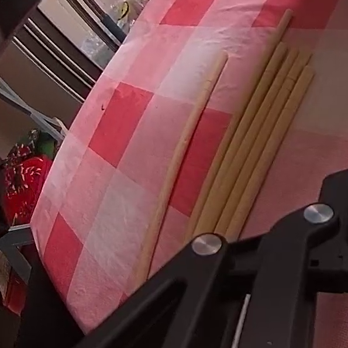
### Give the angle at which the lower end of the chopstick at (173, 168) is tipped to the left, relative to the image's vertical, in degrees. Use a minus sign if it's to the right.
20

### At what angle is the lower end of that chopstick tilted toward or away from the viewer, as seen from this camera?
Toward by 9°

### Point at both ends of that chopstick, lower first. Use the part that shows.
(138, 287) and (223, 52)

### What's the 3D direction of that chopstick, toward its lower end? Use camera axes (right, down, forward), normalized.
[-0.38, 0.92, -0.13]

